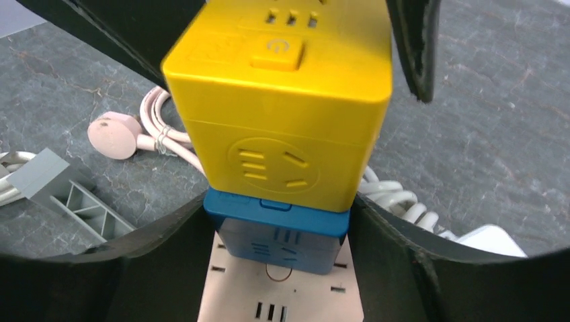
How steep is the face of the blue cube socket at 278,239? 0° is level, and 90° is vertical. 88 degrees.
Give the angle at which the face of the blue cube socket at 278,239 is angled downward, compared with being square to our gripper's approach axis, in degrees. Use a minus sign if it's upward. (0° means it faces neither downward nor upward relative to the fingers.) 5
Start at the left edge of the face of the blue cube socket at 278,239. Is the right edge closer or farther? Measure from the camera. Closer.
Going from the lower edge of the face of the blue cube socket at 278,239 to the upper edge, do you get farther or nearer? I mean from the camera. Nearer.
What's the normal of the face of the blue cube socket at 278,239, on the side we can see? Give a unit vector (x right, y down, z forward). (-0.20, 0.81, -0.55)
